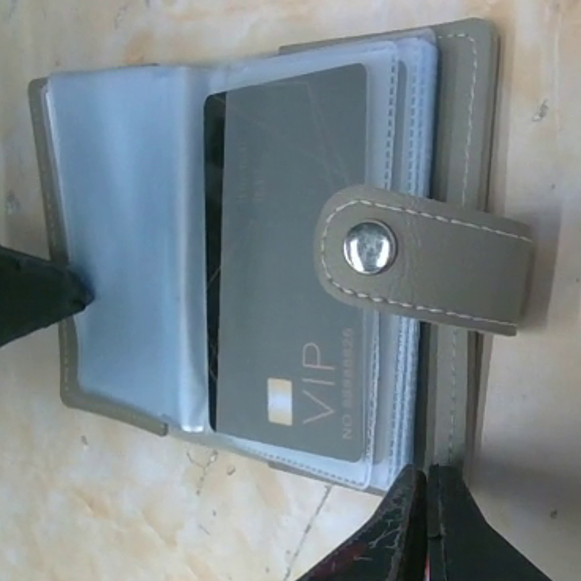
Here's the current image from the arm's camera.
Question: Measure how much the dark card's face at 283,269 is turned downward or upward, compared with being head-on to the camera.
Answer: 0 degrees

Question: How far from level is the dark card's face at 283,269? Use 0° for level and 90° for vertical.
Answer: 1 degree

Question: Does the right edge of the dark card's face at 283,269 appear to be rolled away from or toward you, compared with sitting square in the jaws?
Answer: toward

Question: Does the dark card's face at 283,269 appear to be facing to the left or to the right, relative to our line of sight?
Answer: left

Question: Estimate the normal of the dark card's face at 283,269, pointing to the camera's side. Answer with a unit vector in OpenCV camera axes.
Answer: x=-0.70, y=0.02, z=-0.71

